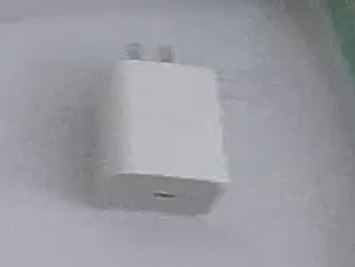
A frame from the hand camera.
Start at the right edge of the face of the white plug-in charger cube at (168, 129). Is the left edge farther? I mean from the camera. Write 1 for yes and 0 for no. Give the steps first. Normal (right, down, forward): (0.28, -0.48, -0.83)
Result: 0
